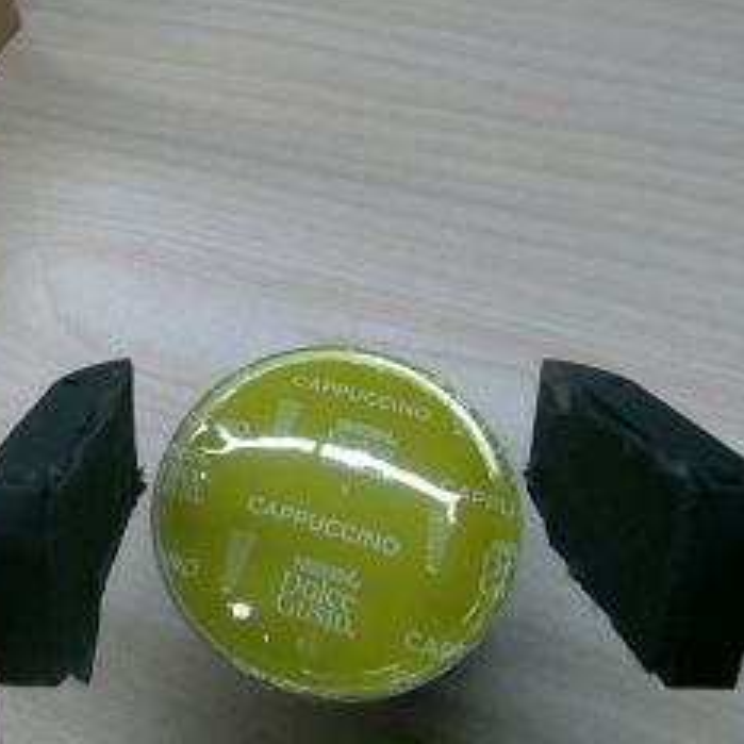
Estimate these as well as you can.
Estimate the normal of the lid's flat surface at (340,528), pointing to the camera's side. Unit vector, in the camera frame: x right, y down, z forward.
[0.07, -0.48, -0.87]
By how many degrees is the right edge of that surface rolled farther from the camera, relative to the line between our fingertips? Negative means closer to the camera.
-4
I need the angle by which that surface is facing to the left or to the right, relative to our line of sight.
Right by 2°
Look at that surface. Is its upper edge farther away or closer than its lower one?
Farther away
